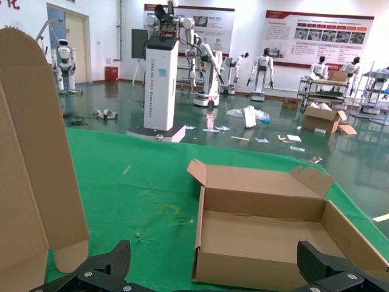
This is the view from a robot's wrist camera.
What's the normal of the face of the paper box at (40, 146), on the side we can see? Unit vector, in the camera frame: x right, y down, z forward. x=0.54, y=0.28, z=-0.79
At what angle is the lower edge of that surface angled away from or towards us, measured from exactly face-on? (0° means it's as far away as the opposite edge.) away from us by 17°
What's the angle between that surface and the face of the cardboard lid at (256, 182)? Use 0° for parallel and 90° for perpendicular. 88°
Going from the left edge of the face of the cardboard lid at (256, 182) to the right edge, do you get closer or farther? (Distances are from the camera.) farther
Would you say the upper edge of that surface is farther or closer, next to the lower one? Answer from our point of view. farther
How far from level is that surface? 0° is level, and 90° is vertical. 5°
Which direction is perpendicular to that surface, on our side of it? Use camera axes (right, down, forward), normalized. x=0.08, y=-0.96, z=-0.25
